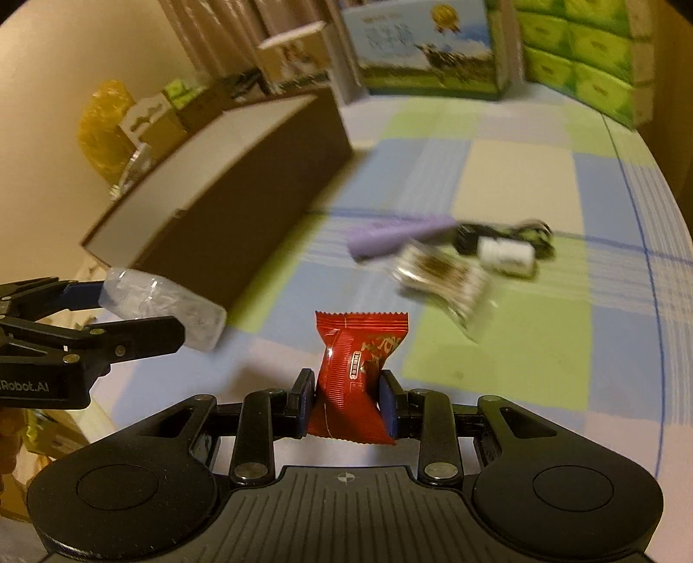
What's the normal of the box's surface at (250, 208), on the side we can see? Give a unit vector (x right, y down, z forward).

[0.83, 0.25, -0.50]

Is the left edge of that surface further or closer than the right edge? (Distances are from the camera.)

closer

